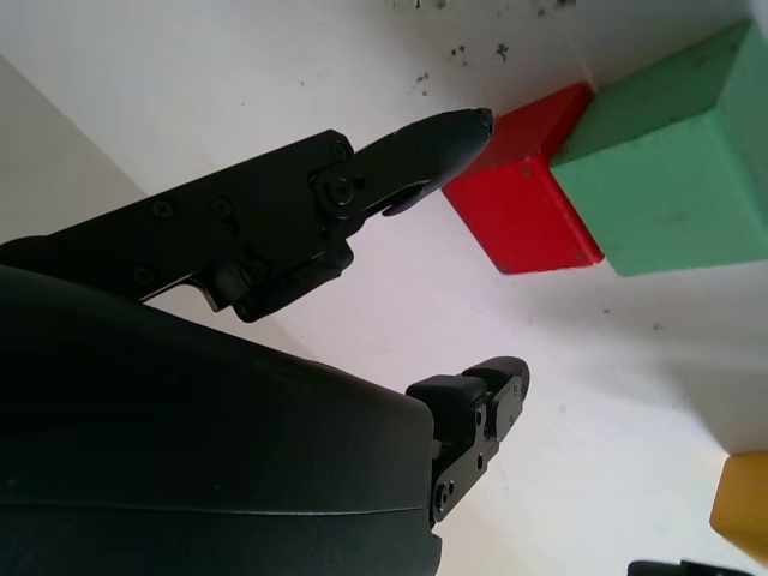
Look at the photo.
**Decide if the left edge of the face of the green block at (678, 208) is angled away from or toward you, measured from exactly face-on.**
Away.

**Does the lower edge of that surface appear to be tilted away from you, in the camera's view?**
Yes.

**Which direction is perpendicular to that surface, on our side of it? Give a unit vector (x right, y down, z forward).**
[-0.54, 0.72, -0.44]

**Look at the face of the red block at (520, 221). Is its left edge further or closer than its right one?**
Further.

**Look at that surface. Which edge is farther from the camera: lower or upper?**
The lower edge.

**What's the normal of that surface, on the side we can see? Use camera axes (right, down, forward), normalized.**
[-0.57, 0.70, -0.43]

